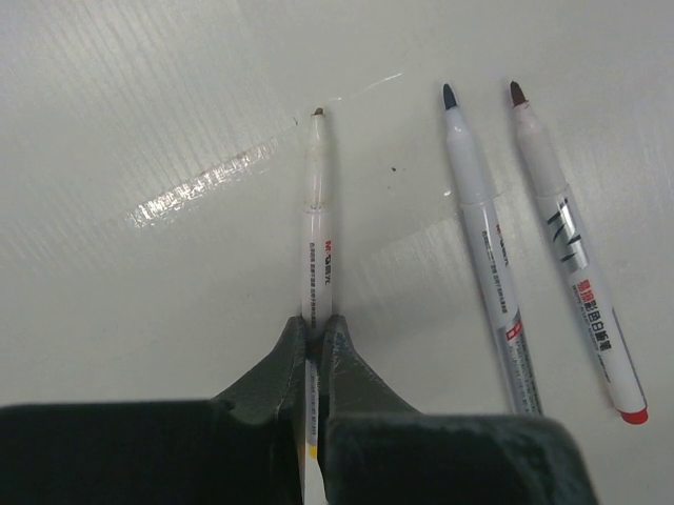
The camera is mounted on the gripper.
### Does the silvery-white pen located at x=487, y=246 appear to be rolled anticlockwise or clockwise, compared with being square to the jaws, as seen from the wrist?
anticlockwise

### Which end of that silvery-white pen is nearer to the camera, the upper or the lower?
the upper end

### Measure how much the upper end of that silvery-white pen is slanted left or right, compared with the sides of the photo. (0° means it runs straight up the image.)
14 deg left

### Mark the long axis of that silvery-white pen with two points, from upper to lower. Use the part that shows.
x=445, y=84 and x=528, y=416

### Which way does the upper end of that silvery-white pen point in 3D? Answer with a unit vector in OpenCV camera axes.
(-0.33, -0.90, -0.27)

